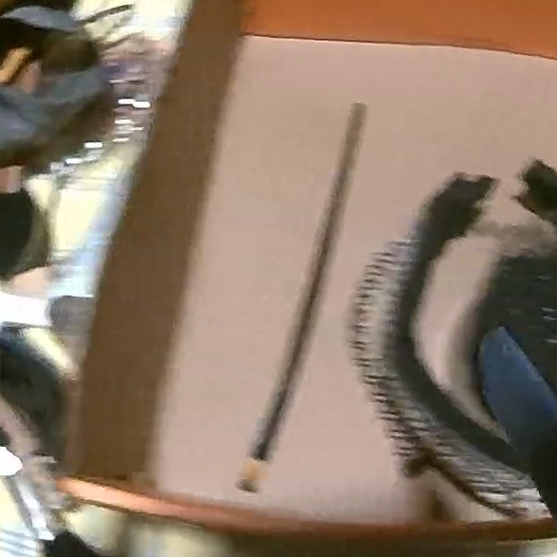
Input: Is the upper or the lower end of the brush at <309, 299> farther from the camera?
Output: upper
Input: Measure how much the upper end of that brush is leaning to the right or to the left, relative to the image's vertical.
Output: right by 16°
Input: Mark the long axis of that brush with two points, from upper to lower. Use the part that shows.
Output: <361, 103> and <249, 492>
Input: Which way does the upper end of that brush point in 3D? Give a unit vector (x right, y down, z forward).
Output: (0.27, -0.86, 0.44)
